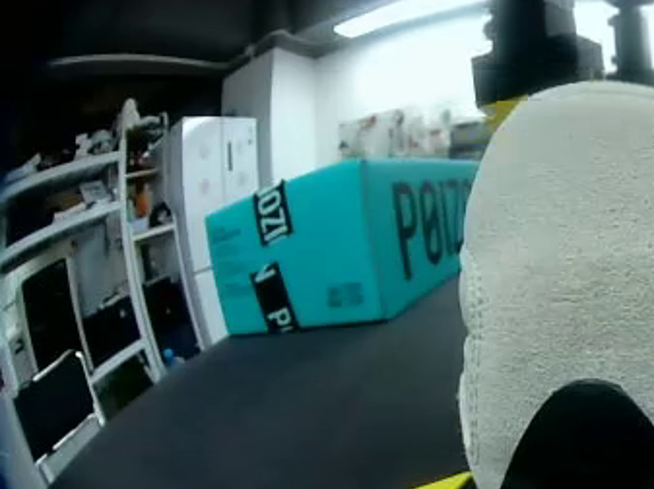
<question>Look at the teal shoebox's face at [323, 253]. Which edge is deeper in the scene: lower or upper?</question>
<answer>the lower edge</answer>
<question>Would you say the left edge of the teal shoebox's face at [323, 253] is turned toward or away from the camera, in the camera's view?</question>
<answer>away from the camera</answer>
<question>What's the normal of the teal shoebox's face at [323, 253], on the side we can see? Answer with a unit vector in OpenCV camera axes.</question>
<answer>[-0.60, 0.19, -0.78]</answer>
